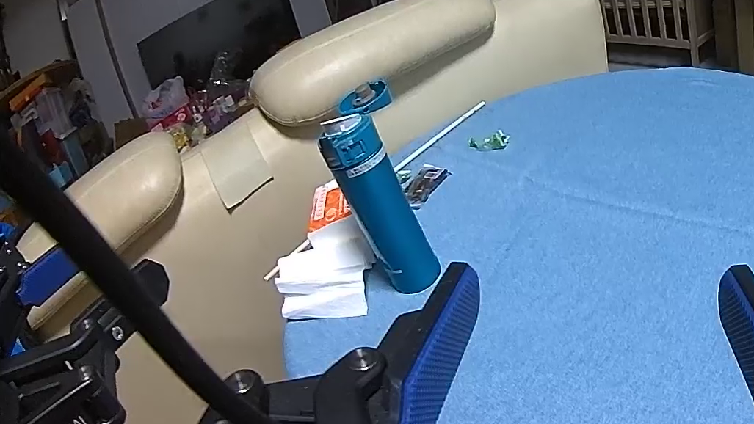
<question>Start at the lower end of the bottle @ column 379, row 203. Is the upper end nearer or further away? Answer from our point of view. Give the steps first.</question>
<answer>Ends: upper column 340, row 114; lower column 424, row 289
Axis, lower to upper (right, down, forward): x=-0.39, y=-0.78, z=-0.49
Result: Nearer</answer>
